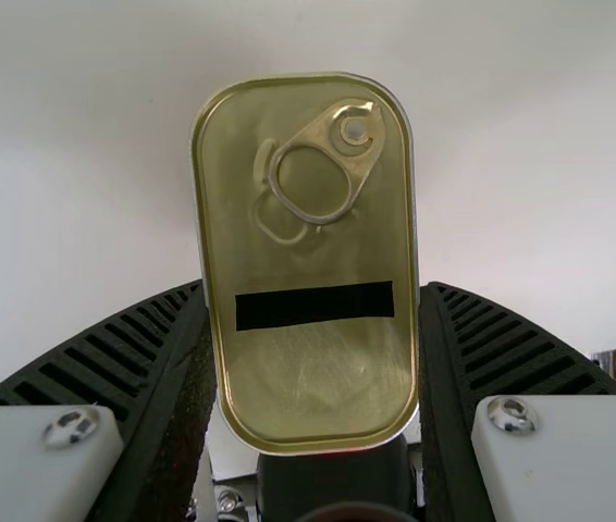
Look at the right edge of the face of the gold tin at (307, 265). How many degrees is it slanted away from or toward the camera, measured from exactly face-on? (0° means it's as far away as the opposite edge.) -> 3° toward
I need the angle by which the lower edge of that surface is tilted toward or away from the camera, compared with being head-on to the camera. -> 8° away
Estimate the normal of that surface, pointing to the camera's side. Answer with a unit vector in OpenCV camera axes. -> x=-0.05, y=0.12, z=-0.99
